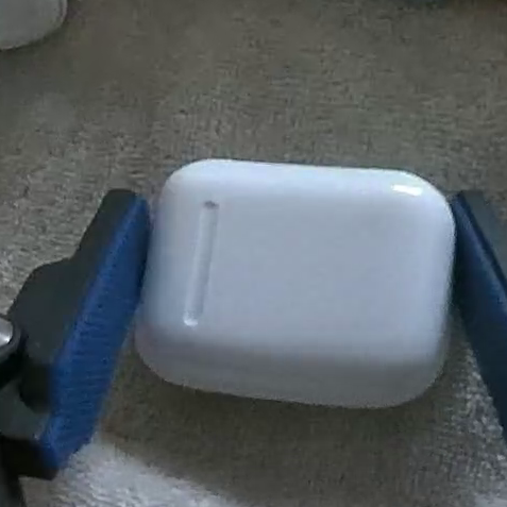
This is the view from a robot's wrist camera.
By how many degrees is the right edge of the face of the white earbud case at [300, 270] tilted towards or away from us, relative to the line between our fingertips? towards us by 10 degrees
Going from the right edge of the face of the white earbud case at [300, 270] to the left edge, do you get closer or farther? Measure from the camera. farther
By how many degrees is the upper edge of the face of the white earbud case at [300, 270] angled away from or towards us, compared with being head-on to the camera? away from us by 10 degrees
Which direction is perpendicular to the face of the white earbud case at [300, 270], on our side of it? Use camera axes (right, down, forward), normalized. x=-0.22, y=-0.20, z=-0.95
